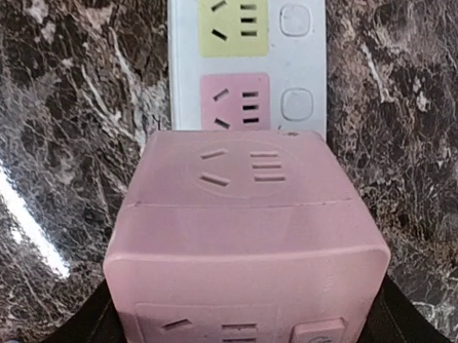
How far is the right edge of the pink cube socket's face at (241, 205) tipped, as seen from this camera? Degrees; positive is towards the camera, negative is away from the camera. -4
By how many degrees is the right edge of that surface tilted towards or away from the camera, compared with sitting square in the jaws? away by 3 degrees
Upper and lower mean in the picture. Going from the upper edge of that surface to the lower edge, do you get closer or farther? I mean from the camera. closer
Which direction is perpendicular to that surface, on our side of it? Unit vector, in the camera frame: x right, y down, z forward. x=0.02, y=-0.85, z=-0.52
